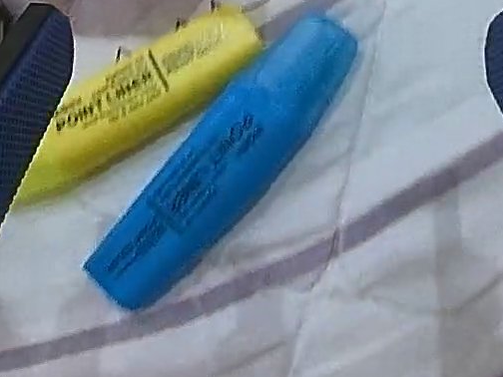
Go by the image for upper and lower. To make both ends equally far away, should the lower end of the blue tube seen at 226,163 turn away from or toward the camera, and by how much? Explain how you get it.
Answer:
Ends: lower 108,296; upper 337,23
Axis, upper to lower (right, down, forward): x=-0.62, y=0.78, z=0.09
Result: turn it toward the camera by 5°
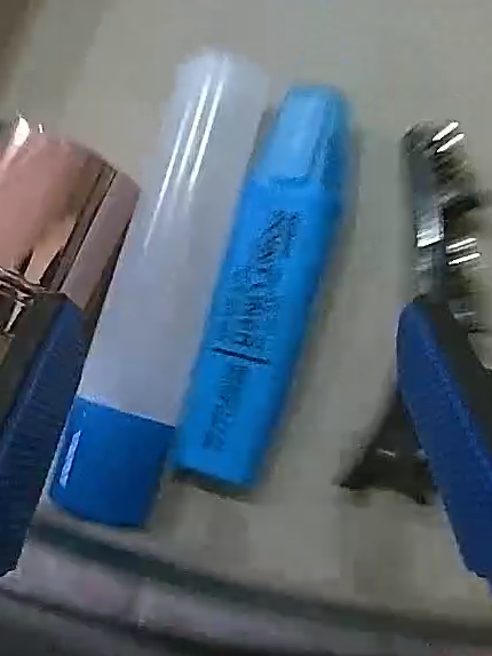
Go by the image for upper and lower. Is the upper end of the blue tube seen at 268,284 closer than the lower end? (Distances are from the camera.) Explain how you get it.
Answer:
Ends: upper 320,85; lower 212,481
Axis, lower to upper (right, down, forward): x=0.26, y=-0.96, z=0.09
Result: no
